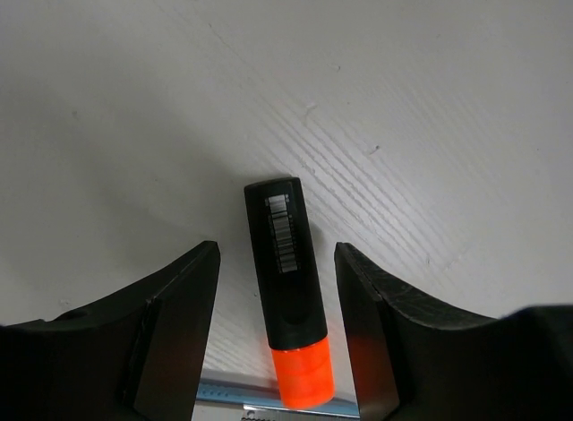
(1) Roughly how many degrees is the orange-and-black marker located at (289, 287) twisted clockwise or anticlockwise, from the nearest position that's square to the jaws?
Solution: Anticlockwise by 11 deg.
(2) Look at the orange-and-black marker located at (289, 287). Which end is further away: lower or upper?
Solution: Lower.
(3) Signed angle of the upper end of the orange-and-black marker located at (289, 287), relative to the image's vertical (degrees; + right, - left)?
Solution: -9
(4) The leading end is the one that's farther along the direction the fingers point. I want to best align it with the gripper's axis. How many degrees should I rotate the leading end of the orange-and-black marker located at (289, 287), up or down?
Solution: Turn it down by 48 deg.
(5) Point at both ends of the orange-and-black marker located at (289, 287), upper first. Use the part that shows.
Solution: (273, 180) and (308, 408)
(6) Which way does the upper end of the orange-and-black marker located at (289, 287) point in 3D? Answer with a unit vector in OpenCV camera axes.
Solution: (-0.15, -0.98, -0.15)
